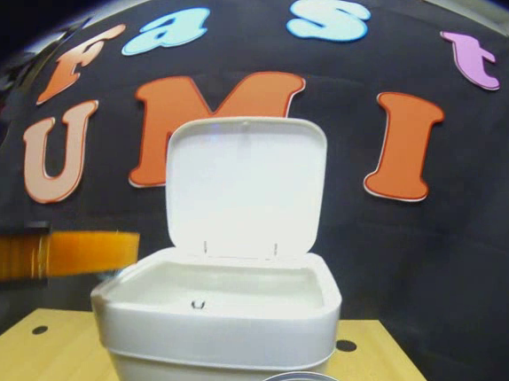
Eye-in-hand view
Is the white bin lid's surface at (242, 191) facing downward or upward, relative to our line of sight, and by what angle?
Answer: 4 deg downward
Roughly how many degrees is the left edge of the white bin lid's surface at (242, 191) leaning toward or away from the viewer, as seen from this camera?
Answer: 13 deg away from the viewer
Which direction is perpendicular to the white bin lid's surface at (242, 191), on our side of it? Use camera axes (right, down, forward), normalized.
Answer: [-0.18, 0.06, -0.98]
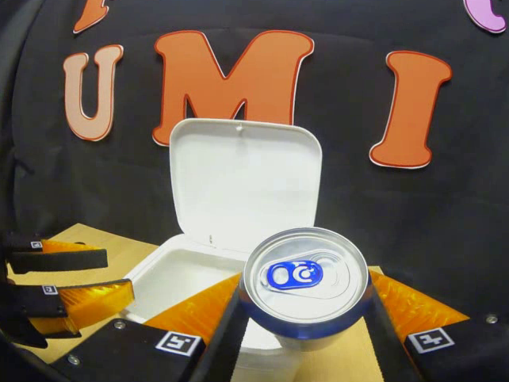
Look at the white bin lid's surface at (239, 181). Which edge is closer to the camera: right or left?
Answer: the right edge
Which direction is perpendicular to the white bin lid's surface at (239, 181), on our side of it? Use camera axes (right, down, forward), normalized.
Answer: [-0.28, 0.38, -0.88]
